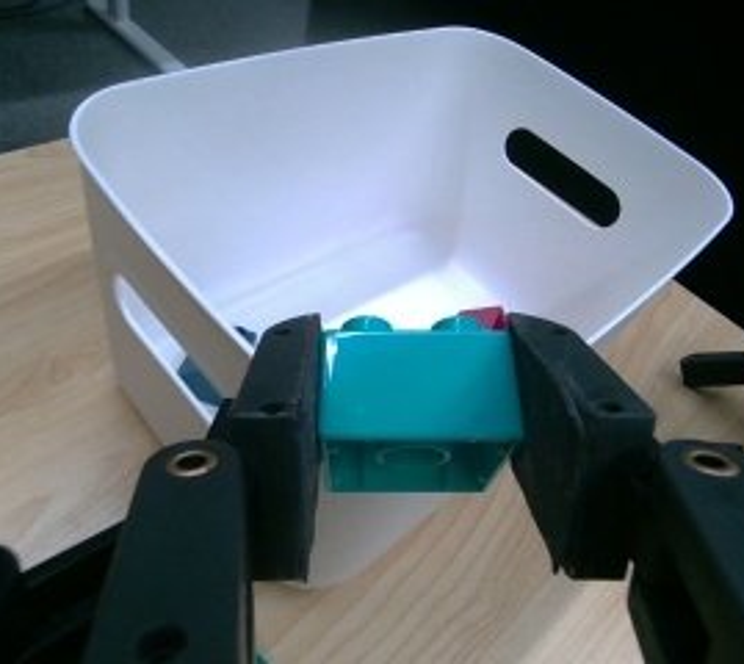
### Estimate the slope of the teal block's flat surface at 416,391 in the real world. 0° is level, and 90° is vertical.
18 degrees.

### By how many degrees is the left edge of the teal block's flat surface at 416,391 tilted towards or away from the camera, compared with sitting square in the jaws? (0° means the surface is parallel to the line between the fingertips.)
1 degree away from the camera.

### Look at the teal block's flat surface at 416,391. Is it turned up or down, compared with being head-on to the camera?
Up.

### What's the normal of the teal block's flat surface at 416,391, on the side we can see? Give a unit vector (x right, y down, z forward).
(0.00, -0.47, -0.88)

